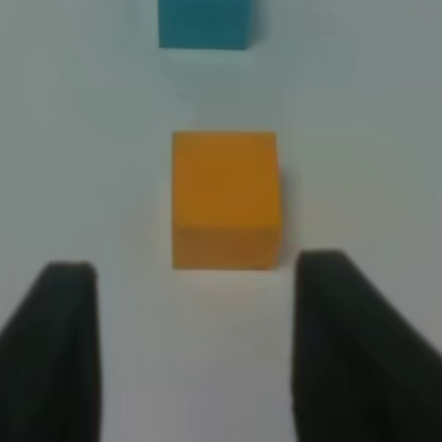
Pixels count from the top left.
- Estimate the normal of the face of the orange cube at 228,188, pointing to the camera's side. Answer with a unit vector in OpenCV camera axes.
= [0.06, -0.45, -0.89]
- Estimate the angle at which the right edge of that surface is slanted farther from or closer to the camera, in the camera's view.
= farther by 4°
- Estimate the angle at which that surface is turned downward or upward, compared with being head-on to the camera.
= up by 29°
